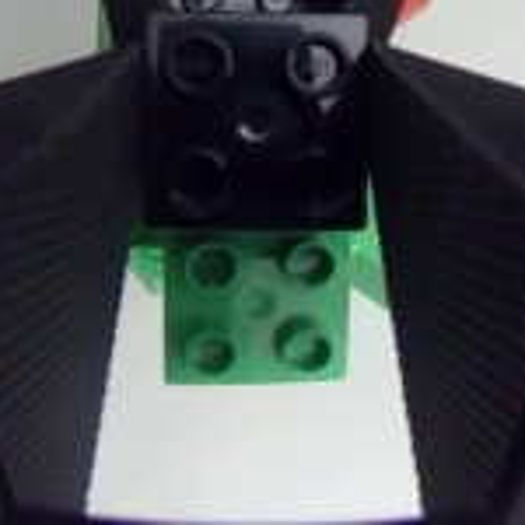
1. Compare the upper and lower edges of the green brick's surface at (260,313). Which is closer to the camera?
the upper edge
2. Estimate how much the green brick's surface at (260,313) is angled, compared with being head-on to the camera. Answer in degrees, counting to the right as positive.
4
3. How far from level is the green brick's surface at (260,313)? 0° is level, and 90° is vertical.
39°
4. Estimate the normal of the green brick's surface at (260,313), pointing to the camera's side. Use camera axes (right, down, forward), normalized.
[0.07, 0.31, -0.95]
